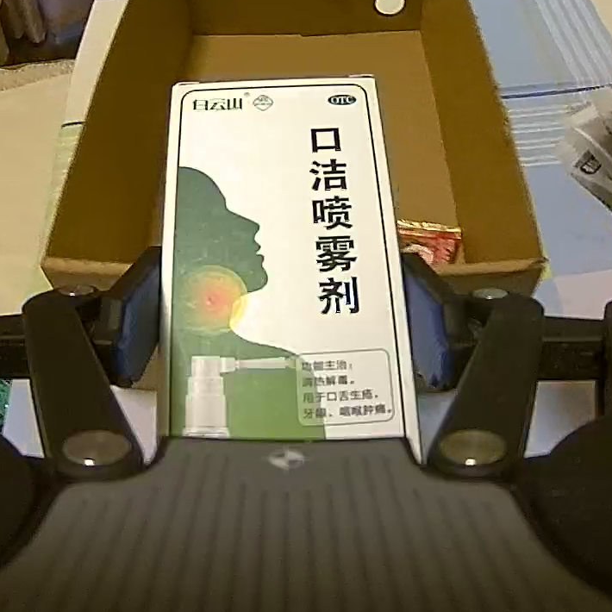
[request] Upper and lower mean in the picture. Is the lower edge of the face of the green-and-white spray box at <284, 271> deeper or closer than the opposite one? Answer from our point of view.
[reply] closer
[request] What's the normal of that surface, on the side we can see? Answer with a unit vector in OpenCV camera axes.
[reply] (0.01, -0.30, -0.95)
